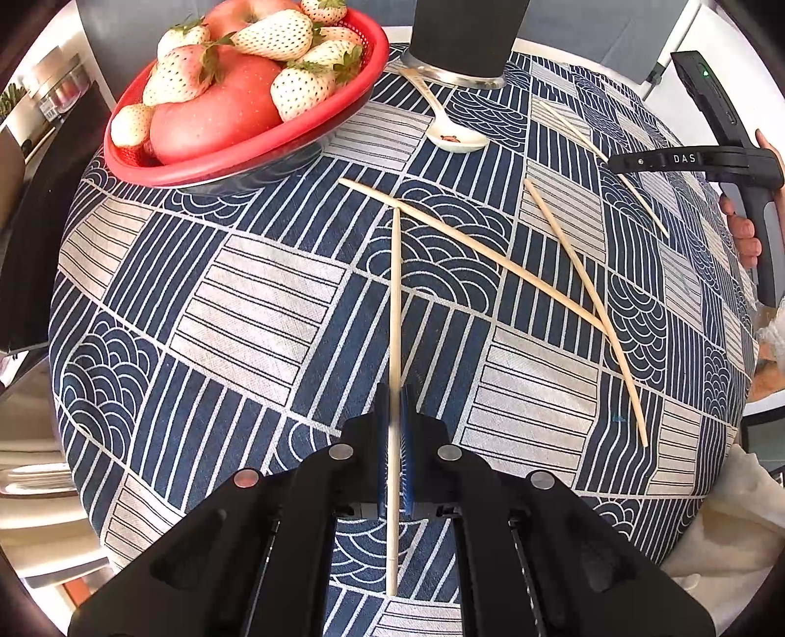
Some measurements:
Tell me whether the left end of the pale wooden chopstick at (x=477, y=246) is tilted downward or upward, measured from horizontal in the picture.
up

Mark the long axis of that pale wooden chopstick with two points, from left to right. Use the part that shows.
(x=338, y=178) and (x=606, y=330)

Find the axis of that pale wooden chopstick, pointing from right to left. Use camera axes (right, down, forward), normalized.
[-0.87, -0.49, 0.07]

